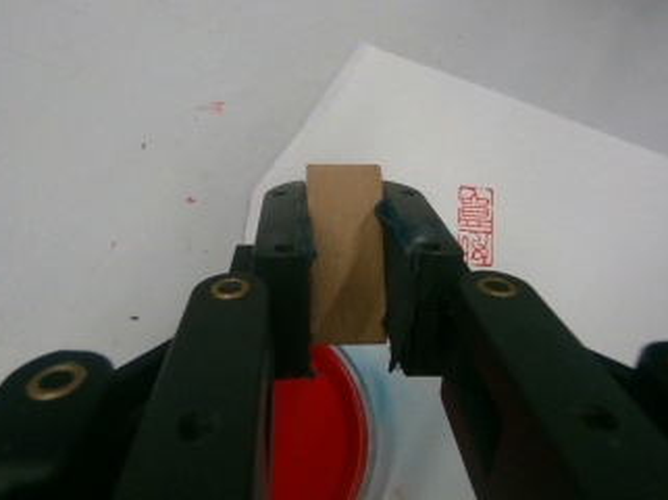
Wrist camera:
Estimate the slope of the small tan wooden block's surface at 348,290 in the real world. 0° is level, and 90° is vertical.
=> 21°.
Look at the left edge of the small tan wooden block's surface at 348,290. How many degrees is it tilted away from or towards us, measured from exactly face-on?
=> Towards us by 8°.
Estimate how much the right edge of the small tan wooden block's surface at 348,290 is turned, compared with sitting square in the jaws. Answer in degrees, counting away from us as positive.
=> 4
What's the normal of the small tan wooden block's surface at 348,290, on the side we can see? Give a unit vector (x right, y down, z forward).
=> (0.10, 0.04, -0.99)
